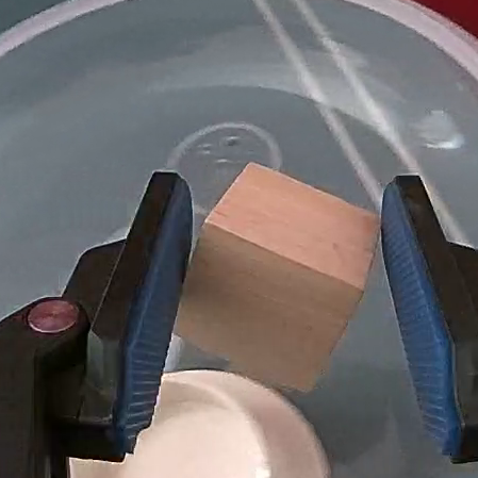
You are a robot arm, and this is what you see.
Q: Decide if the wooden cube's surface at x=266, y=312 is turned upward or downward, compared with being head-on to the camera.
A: down
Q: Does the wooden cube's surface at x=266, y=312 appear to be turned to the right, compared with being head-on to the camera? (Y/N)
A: N
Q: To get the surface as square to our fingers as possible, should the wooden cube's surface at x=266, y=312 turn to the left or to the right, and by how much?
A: turn it right by 19 degrees
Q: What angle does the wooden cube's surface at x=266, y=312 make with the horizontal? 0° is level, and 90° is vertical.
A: 56 degrees
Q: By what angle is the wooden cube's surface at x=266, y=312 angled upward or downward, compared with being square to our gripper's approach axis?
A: up by 6 degrees
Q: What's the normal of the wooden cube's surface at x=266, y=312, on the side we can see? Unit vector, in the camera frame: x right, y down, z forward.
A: (-0.37, 0.43, -0.82)
